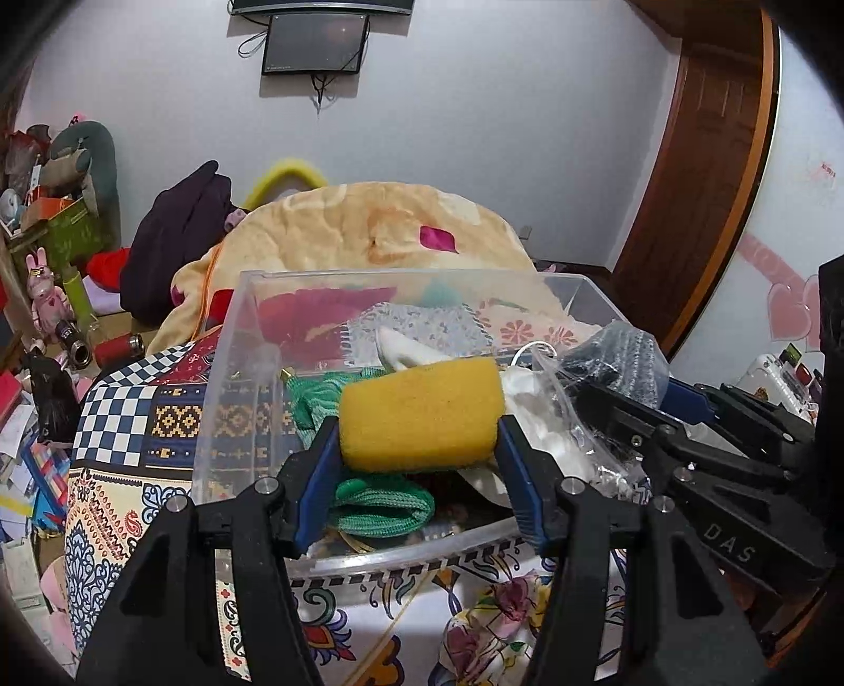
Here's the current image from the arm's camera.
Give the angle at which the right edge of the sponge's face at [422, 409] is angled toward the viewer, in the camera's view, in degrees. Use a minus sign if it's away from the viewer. -4
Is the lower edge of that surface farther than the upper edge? no
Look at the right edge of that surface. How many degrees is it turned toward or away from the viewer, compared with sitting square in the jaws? 3 deg away
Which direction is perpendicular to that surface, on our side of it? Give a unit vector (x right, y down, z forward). [0.07, -0.49, -0.87]
